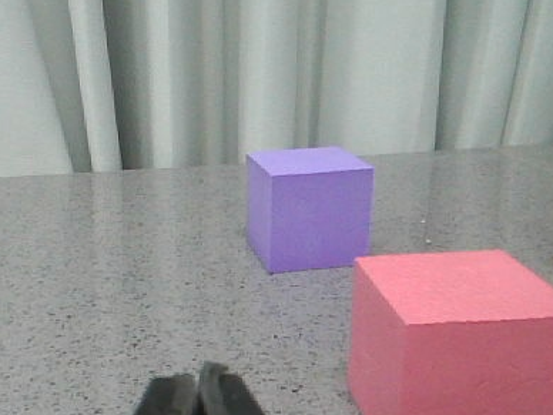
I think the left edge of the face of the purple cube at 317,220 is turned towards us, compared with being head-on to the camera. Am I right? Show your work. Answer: Normal (right, down, forward): [0.27, 0.30, -0.92]
Result: yes
